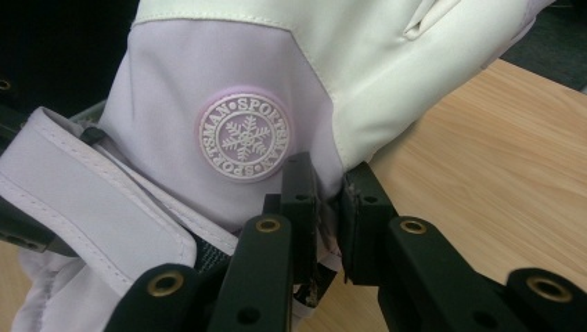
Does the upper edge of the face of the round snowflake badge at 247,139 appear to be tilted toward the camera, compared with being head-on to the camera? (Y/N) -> Y
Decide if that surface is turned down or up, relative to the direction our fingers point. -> down
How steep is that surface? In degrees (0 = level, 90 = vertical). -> 60°
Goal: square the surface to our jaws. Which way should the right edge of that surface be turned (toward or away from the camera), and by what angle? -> turn it toward the camera by 7°
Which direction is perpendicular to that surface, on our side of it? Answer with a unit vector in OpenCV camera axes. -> (0.13, 0.43, -0.90)
